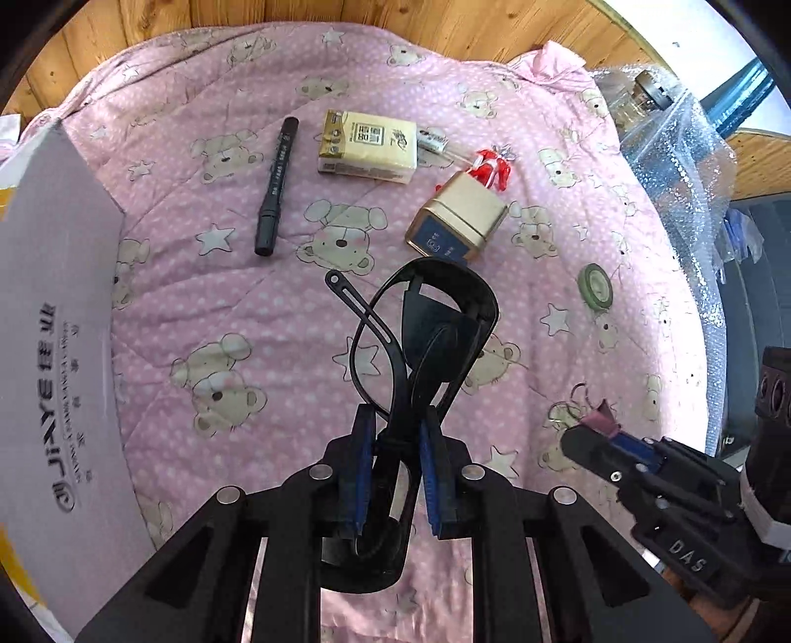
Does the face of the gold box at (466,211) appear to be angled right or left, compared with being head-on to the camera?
Right.
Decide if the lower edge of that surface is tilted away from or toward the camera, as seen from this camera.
Toward.
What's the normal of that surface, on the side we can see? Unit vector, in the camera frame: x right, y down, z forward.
x=0.25, y=-0.23, z=-0.94
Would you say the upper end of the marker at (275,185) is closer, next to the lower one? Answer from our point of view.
No.
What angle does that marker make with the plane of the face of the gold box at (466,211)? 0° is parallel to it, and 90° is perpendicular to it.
1°.
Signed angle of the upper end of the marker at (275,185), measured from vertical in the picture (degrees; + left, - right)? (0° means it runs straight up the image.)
-12
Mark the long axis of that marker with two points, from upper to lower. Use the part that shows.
(293,117) and (263,256)
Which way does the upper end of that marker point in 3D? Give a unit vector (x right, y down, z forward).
x=-0.02, y=-0.98, z=0.22
